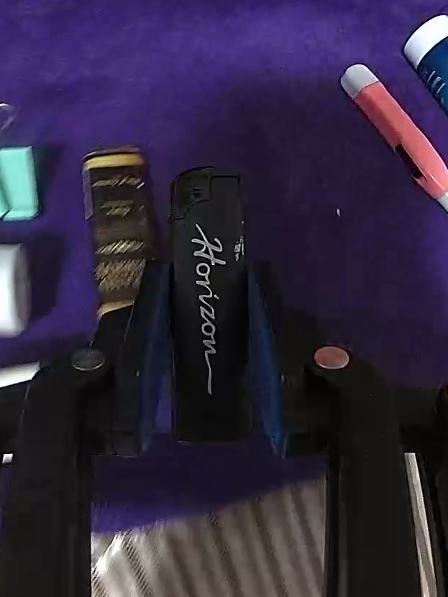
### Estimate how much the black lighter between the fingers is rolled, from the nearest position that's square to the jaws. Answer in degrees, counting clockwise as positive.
-2

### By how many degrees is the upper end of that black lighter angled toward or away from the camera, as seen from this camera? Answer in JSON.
{"direction": "away", "degrees": 6}

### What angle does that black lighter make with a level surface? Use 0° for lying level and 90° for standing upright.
4 degrees

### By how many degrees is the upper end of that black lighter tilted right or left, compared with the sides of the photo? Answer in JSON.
{"direction": "left", "degrees": 2}

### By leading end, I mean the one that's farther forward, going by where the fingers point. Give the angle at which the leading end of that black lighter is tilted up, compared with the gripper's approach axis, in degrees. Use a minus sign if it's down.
51

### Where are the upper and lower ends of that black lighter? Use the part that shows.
204,168 and 212,441

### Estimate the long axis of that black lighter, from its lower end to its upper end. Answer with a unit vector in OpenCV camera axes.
(-0.04, -0.99, 0.10)

